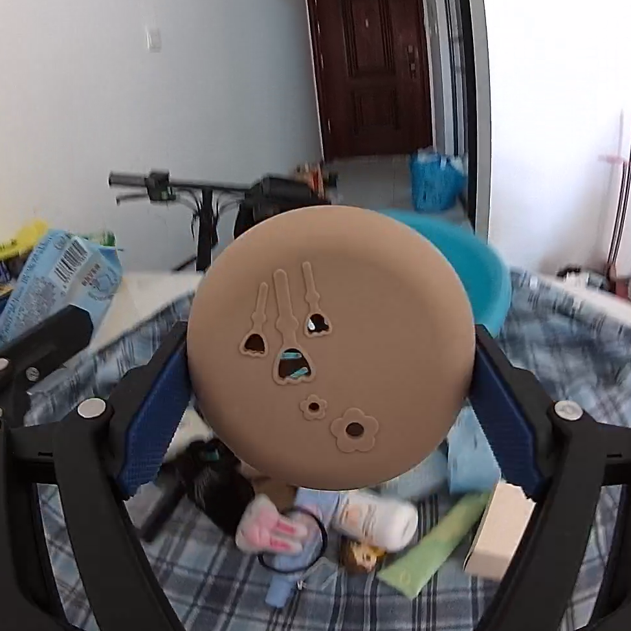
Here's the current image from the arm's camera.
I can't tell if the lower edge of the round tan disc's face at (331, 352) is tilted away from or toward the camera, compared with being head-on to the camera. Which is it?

away from the camera

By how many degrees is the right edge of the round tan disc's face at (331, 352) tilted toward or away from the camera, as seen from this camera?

toward the camera by 4 deg

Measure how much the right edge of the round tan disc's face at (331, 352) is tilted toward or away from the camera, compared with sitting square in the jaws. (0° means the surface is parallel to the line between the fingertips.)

toward the camera by 5 deg

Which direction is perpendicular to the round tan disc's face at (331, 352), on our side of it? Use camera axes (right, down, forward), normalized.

[-0.10, 0.13, -0.99]

